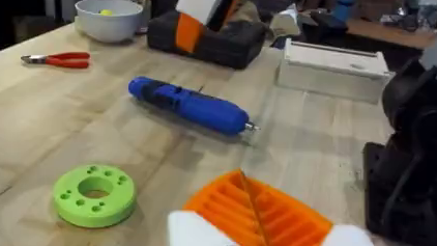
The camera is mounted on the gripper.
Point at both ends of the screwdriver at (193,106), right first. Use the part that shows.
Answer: (258,130) and (129,82)
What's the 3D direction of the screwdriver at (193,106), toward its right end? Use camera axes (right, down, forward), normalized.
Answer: [0.86, 0.34, -0.37]
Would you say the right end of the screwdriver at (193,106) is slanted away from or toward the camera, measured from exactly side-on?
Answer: toward
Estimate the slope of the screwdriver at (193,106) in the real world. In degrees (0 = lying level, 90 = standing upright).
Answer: 1 degree
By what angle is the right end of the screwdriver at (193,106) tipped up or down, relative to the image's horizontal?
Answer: 20 degrees down
